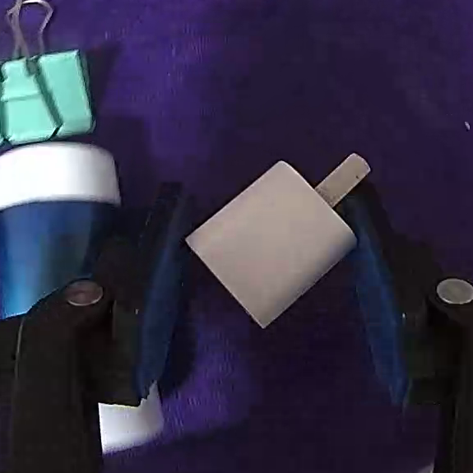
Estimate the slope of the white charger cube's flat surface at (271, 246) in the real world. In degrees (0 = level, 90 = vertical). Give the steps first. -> Normal (right, down, forward): [0.01, -0.14, -0.99]
Up: [0.07, -0.15, -0.99]
Result: 4 degrees
